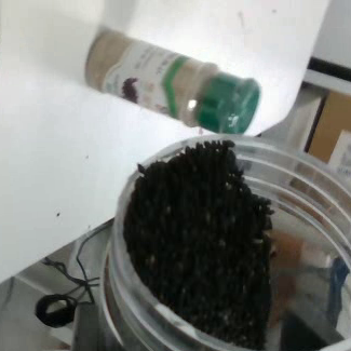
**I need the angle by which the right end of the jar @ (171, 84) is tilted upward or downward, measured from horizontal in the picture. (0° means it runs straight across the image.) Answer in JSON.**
{"direction": "down", "degrees": 20}

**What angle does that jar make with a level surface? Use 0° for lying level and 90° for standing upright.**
89°

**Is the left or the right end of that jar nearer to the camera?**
The right end

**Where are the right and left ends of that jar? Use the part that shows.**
(254, 113) and (89, 54)

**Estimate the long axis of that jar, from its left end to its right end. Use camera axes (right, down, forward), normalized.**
[0.86, 0.37, -0.35]

